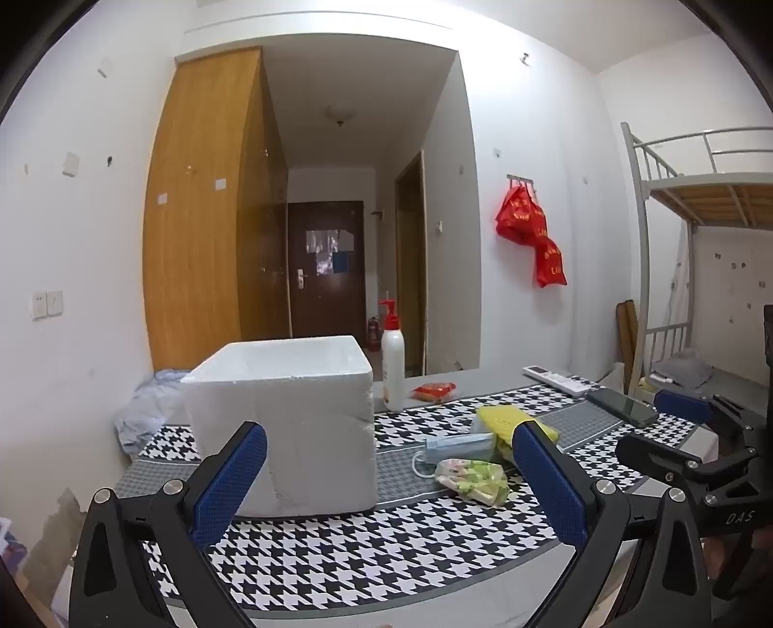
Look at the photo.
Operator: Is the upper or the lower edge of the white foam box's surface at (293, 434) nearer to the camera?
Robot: The upper edge.
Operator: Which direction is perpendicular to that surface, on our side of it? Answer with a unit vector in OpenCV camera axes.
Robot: [0.23, 0.11, -0.97]
